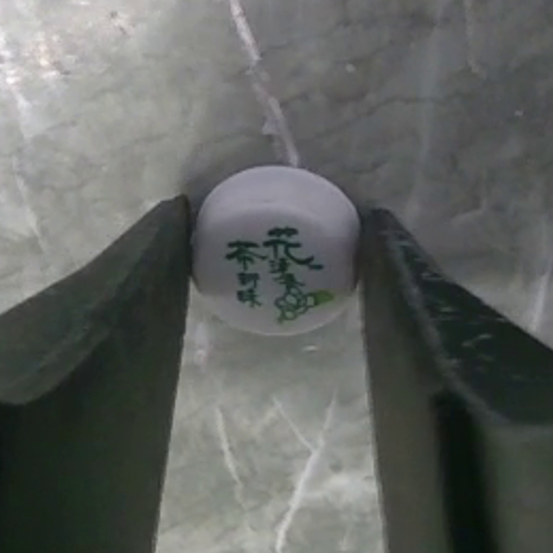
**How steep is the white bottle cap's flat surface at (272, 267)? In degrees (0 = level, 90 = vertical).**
9 degrees

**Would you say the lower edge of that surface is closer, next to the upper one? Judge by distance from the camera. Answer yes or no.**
no

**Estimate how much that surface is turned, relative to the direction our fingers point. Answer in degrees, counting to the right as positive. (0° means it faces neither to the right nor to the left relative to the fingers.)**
-2

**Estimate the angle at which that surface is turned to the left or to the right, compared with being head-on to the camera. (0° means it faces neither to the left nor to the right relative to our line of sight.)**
left by 6 degrees

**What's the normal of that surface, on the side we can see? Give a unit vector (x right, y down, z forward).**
[-0.08, 0.50, -0.86]

